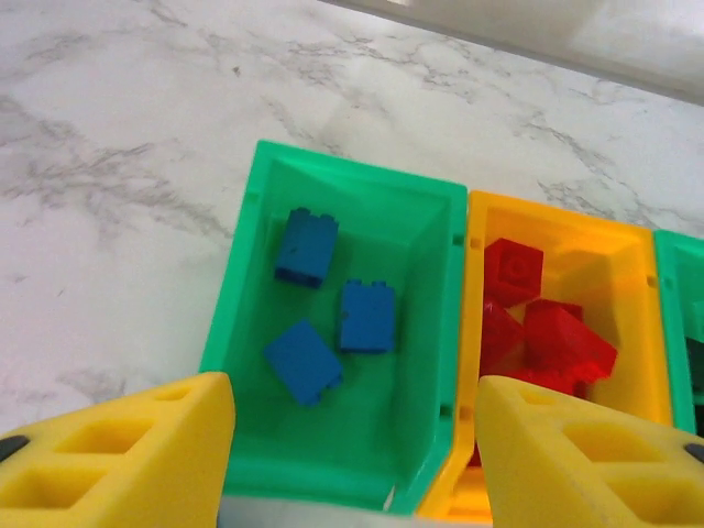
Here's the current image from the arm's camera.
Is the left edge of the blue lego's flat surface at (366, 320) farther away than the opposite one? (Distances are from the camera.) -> no
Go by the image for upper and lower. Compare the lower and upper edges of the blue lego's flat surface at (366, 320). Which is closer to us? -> the lower edge
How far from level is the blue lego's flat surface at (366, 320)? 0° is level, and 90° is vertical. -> 1°
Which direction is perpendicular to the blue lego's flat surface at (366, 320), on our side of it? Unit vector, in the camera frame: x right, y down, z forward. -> (0.18, -0.30, -0.94)
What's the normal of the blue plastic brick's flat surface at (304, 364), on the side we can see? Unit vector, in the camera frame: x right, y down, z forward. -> (0.15, -0.28, -0.95)
